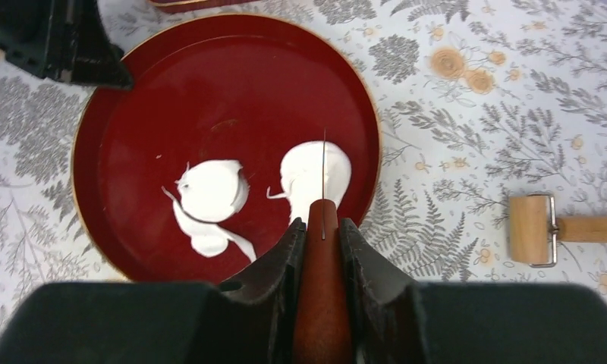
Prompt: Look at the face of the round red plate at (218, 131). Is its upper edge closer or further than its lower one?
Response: Further

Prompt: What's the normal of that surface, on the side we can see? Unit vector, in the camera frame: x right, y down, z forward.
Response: (-0.07, -0.25, -0.97)

